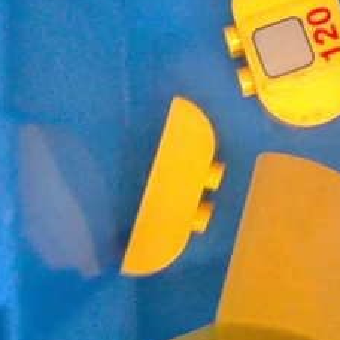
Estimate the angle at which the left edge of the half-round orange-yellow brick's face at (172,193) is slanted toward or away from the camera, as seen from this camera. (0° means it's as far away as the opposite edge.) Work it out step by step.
Normal (right, down, forward): [-0.09, 0.05, -0.99]
Result: away by 5°
